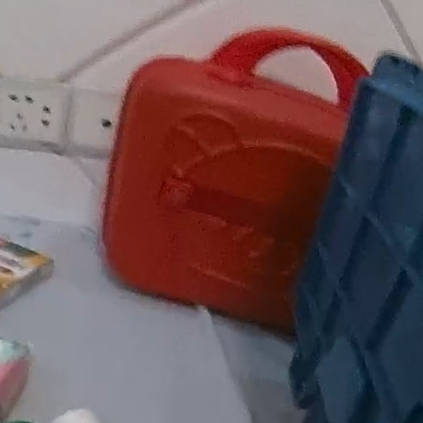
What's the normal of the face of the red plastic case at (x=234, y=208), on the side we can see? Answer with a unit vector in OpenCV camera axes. (-0.06, 0.37, -0.93)
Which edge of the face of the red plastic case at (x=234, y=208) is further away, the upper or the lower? Lower
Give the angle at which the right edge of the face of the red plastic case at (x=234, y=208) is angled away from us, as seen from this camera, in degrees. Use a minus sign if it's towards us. -1
